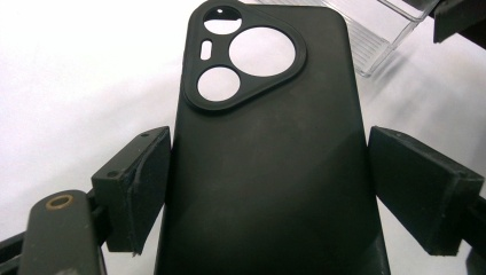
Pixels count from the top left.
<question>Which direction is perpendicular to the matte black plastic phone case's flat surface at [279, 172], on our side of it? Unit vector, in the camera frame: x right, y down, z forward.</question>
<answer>(0.02, -0.36, -0.93)</answer>
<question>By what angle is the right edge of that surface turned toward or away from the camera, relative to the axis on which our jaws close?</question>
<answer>away by 1 deg</answer>
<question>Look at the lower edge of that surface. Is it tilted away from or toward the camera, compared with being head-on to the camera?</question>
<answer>toward</answer>
